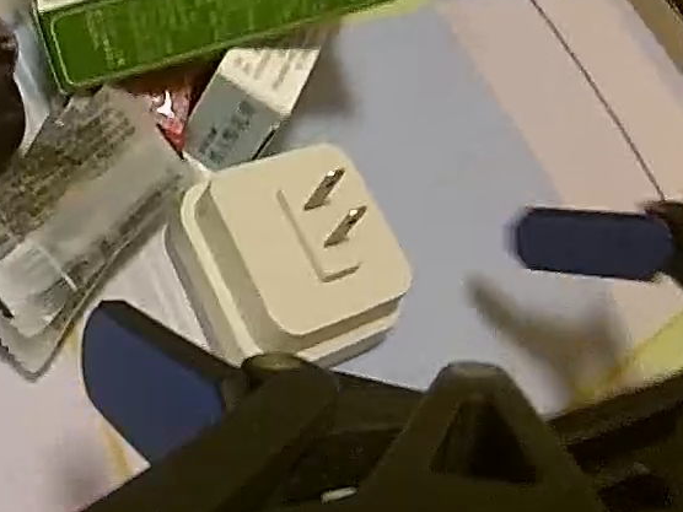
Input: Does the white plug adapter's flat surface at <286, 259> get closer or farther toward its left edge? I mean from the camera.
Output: Closer
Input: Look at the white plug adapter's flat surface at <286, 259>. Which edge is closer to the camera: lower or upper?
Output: The lower edge
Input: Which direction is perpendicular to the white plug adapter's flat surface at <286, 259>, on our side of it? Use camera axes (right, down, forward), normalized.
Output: x=0.45, y=-0.48, z=-0.75
